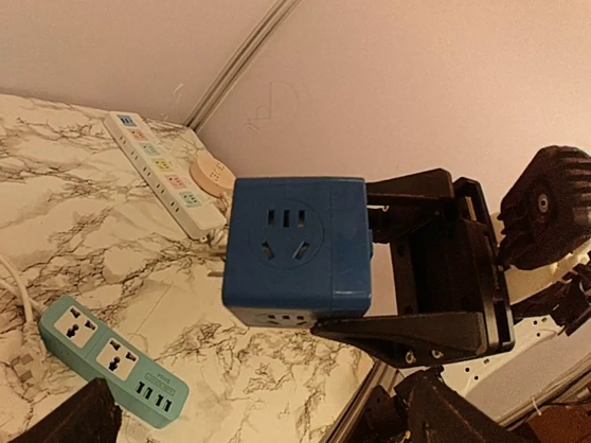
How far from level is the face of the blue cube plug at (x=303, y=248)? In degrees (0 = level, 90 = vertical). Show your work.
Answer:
Normal (right, down, forward): x=-0.07, y=-0.42, z=-0.91
Up: x=0.65, y=-0.67, z=-0.37
Result: 56 degrees.
